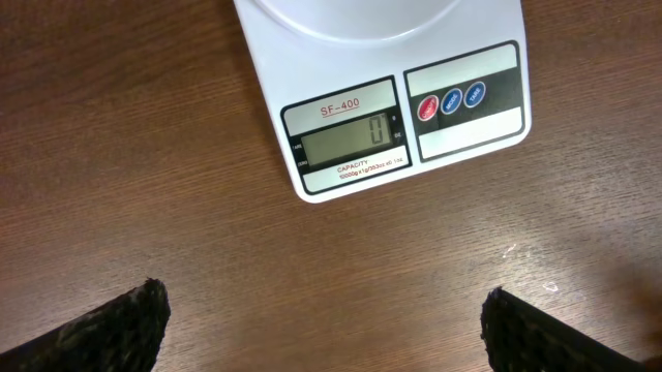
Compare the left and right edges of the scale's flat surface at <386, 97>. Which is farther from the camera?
Right.
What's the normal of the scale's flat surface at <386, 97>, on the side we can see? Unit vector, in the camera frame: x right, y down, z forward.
(0.08, 0.29, -0.95)
